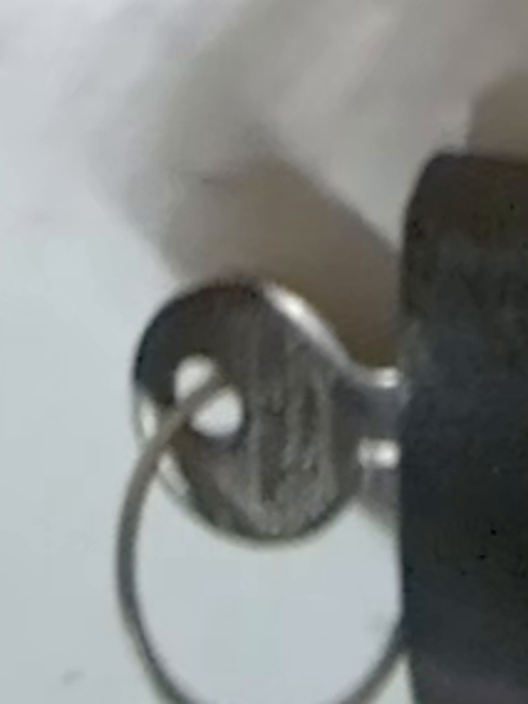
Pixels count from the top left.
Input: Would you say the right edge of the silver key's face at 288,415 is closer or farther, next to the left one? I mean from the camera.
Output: closer
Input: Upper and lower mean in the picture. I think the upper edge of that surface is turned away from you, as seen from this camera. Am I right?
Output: nope
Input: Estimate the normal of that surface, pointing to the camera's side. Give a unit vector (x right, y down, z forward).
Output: [-0.37, 0.51, -0.78]
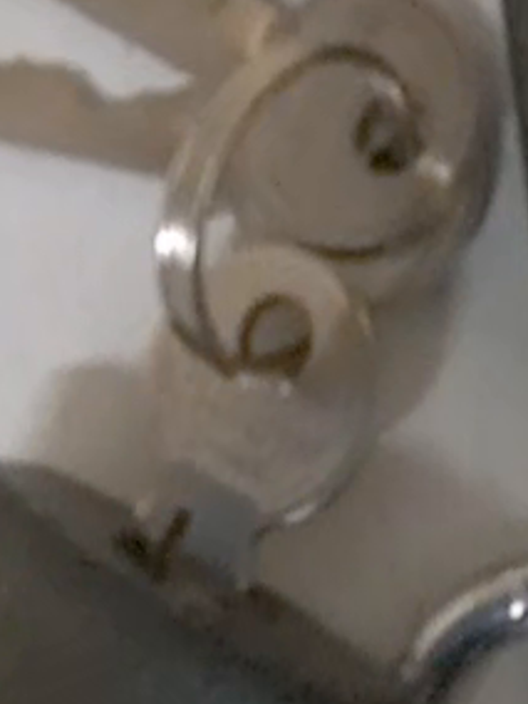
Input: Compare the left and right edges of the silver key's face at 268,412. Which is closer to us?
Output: right
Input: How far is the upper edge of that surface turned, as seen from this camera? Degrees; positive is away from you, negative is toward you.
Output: 14
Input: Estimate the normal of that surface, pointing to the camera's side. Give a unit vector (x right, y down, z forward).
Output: [-0.32, -0.26, -0.91]
